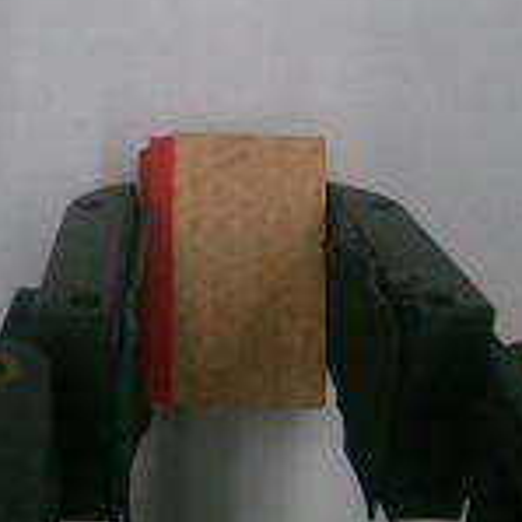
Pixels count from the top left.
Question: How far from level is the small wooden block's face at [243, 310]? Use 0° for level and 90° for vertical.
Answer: 11 deg

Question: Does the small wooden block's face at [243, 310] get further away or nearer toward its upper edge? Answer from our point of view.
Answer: nearer

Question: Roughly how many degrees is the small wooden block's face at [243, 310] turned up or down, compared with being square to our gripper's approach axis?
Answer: 11 deg up

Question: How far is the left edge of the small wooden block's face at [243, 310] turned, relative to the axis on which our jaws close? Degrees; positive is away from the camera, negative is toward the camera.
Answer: -3

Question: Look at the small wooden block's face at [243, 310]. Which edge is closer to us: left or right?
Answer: the left edge

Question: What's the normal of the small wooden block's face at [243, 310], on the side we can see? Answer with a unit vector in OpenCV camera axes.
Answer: (0.18, 0.21, -0.96)

